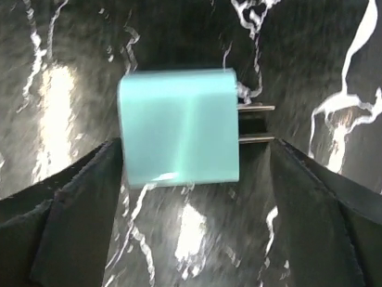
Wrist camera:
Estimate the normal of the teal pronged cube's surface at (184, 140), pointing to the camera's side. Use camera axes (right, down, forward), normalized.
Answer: [0.03, 0.28, -0.96]
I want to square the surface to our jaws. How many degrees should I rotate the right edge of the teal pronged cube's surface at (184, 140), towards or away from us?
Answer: Turn it 3 deg towards us.
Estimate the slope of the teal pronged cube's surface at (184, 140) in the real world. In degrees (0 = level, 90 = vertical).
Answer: 5 deg.
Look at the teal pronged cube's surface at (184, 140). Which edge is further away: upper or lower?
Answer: The lower edge.
